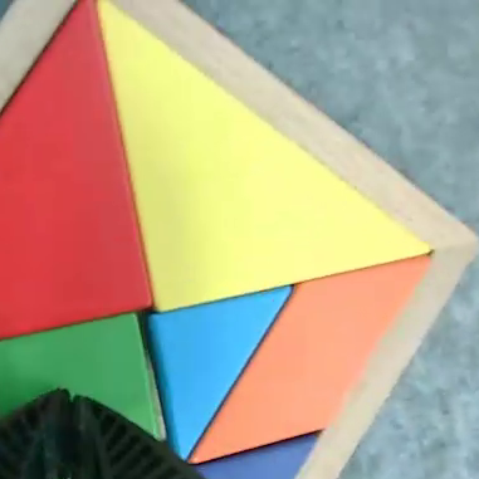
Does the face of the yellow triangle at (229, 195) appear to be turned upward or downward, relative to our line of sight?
up
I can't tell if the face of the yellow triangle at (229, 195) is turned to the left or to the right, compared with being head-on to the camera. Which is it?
right
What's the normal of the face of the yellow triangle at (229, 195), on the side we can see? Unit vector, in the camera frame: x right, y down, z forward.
[0.41, -0.10, -0.91]
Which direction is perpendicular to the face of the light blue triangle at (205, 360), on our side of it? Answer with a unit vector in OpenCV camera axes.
[0.39, -0.06, -0.92]
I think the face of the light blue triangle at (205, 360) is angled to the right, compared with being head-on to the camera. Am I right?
yep
